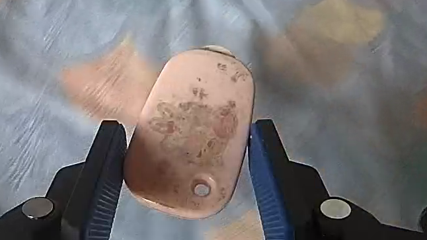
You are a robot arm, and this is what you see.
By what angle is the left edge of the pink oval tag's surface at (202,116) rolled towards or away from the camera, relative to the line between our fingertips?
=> Away by 1°
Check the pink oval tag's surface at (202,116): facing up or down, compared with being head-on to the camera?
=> Up
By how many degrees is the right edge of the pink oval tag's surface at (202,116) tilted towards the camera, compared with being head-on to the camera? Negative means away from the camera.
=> -2
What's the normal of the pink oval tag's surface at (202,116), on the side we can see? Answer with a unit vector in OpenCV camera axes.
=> (0.05, -0.56, -0.83)
